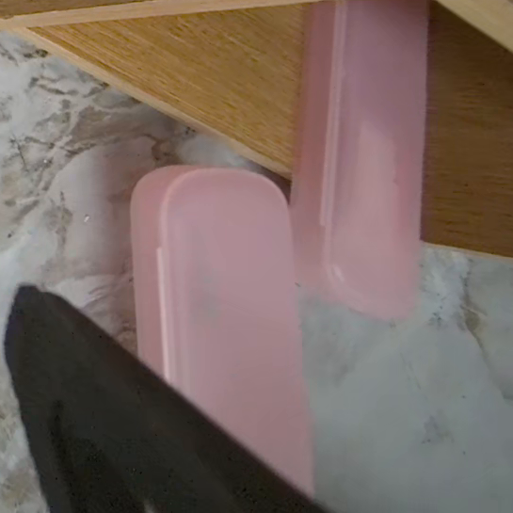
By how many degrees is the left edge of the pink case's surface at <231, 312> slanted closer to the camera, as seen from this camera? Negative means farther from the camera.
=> 53
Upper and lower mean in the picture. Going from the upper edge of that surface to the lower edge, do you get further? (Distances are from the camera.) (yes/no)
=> yes
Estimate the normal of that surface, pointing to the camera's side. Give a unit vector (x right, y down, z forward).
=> x=0.79, y=0.20, z=-0.58
